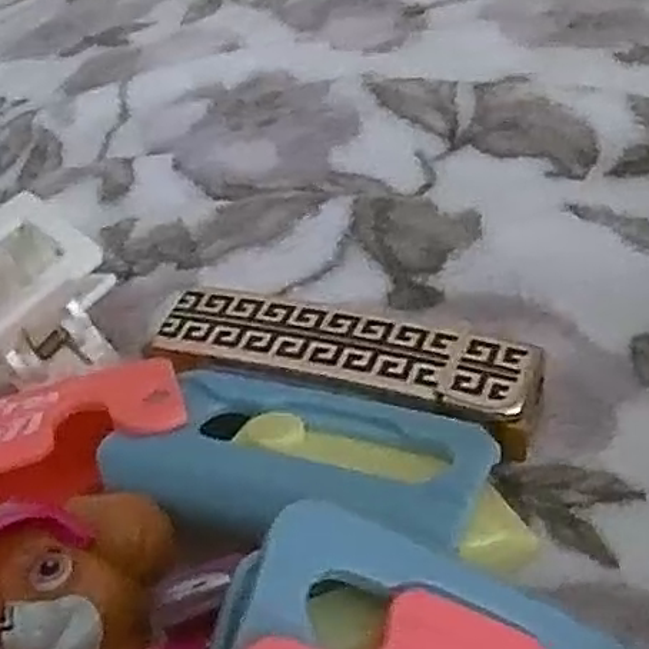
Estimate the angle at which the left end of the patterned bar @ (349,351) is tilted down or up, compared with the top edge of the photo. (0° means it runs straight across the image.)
Up by 13 degrees.
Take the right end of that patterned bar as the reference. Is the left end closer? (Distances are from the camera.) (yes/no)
No.
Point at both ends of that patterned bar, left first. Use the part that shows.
(154,313) and (541,401)
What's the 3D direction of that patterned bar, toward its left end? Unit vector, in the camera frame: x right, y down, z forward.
[-0.89, -0.18, 0.41]
